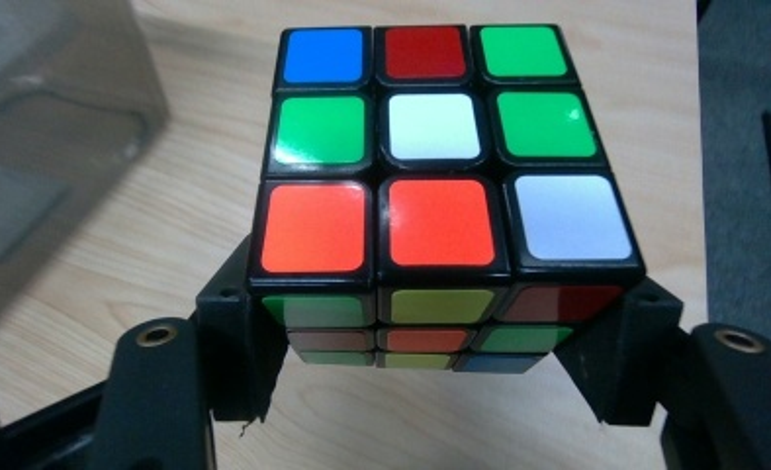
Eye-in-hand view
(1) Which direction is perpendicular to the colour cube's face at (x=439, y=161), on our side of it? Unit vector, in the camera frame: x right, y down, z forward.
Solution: x=-0.02, y=-0.46, z=-0.89
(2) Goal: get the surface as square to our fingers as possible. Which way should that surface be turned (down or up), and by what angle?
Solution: Turn it down by 45 degrees.
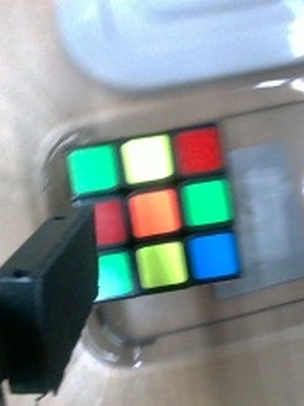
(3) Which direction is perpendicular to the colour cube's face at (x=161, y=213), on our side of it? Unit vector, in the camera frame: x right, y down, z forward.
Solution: x=-0.03, y=-0.02, z=-1.00
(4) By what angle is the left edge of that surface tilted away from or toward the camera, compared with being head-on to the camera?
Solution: 0 degrees.
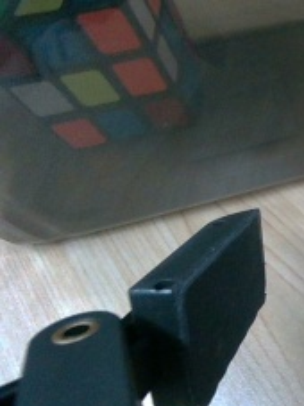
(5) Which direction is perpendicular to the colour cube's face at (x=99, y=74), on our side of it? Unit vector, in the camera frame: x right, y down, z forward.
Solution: x=0.02, y=0.80, z=-0.60
